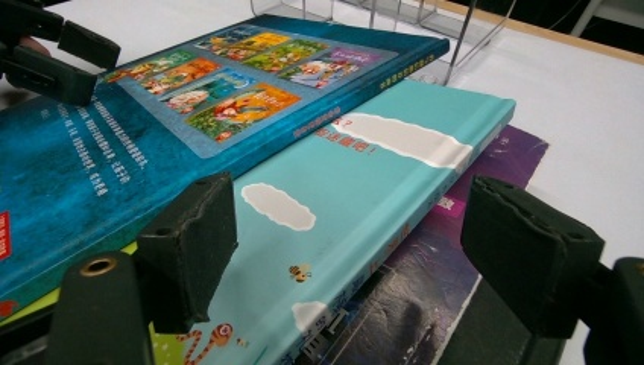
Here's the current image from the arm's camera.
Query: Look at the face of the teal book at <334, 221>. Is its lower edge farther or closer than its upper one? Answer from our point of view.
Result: closer
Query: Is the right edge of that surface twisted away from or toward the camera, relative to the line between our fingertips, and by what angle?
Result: toward by 10 degrees
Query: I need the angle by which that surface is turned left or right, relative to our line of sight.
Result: left by 10 degrees
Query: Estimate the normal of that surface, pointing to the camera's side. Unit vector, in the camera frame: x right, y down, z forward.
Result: [-0.16, -0.74, -0.66]
